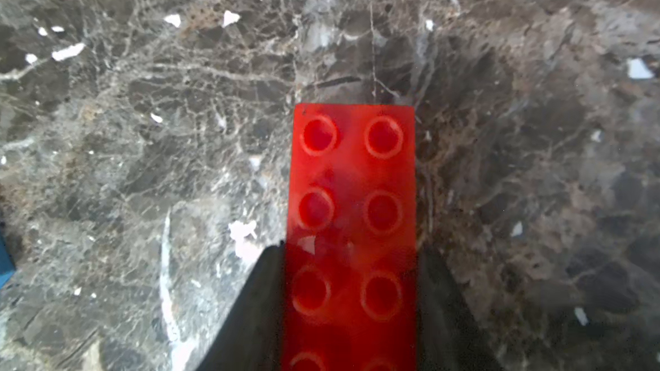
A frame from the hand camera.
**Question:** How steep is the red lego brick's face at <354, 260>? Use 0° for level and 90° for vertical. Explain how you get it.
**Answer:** Normal (right, down, forward): [-0.09, -0.01, -1.00]
Up: [-0.28, 0.14, -0.95]
Result: 14 degrees.

